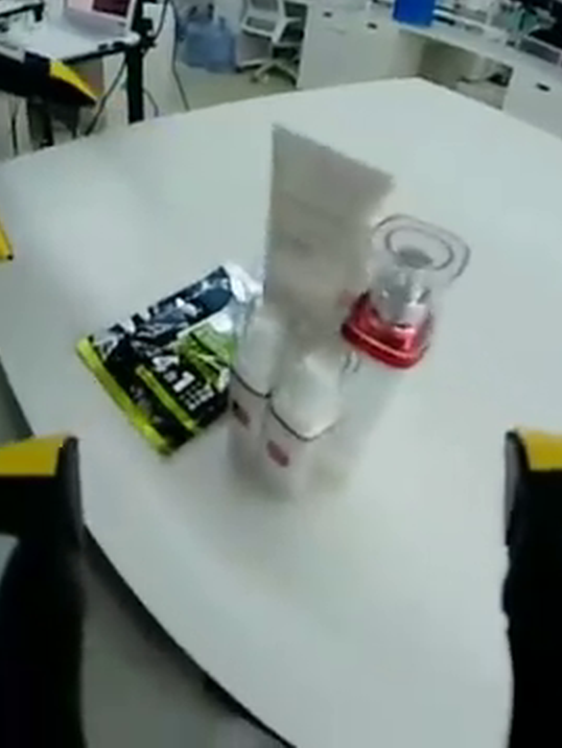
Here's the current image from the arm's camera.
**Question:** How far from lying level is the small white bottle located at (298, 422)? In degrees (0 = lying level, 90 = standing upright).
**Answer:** 82°

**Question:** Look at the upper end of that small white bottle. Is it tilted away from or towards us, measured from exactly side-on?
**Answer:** towards us

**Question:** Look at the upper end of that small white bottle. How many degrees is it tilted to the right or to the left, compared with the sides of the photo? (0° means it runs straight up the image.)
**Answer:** to the right by 17°

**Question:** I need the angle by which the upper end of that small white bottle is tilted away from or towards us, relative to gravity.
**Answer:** away from us by 8°

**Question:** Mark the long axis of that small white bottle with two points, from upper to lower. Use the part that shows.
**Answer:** (320, 351) and (276, 491)

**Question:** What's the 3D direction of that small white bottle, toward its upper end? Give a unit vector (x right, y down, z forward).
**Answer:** (0.16, -0.69, -0.70)

